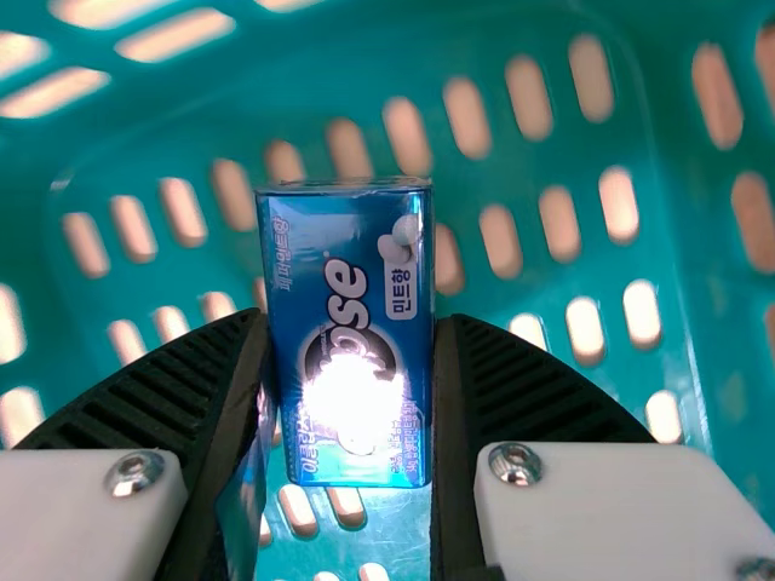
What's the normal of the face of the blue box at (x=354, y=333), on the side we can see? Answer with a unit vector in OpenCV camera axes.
(-0.07, 0.30, -0.95)
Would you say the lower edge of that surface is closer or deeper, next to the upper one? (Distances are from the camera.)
Deeper.
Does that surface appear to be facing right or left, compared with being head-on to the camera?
Left.
